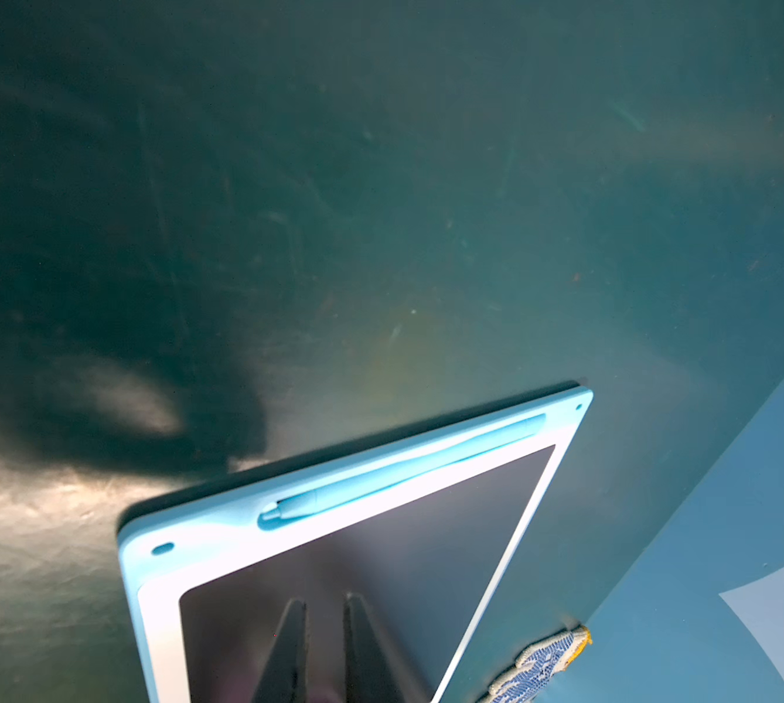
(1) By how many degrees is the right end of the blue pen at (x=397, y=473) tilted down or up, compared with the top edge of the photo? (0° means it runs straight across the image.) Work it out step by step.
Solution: Ends: right (x=545, y=422); left (x=258, y=521)
Result: up by 19 deg
